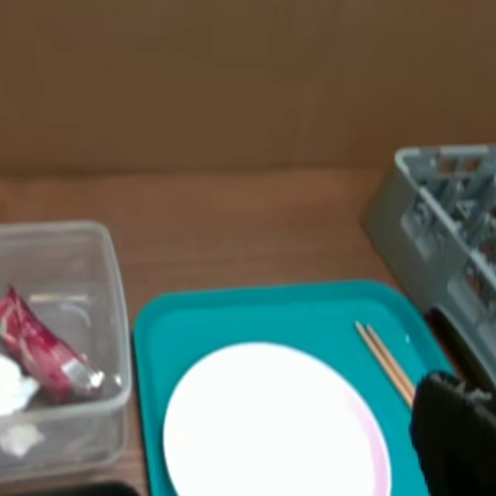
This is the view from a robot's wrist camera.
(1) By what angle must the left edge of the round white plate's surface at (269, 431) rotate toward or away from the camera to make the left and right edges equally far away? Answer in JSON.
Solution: {"turn": "away", "degrees": 15}
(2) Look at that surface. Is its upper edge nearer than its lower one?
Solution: no
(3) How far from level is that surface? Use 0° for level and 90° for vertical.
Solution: 3 deg
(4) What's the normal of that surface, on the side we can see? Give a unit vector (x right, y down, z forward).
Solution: x=0.19, y=-0.67, z=-0.72
